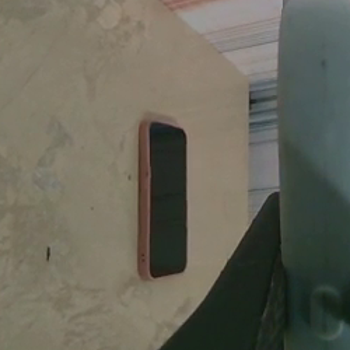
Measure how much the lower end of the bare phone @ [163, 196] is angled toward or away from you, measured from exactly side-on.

3° toward me

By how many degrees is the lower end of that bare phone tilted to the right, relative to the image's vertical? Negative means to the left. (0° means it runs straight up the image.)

0

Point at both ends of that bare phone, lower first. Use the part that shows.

[163, 277] and [162, 120]

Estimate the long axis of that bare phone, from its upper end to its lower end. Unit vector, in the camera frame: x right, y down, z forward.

x=0.04, y=1.00, z=-0.09

